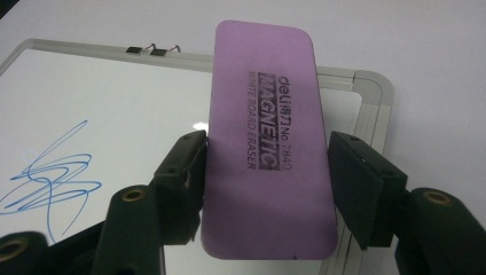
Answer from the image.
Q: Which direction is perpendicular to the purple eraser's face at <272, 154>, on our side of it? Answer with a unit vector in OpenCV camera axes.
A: [0.06, -0.37, -0.93]
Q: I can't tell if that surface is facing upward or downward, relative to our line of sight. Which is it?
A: up
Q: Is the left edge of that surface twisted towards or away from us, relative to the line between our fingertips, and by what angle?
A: towards by 3°
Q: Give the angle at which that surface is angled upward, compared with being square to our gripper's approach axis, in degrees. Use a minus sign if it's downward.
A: 39
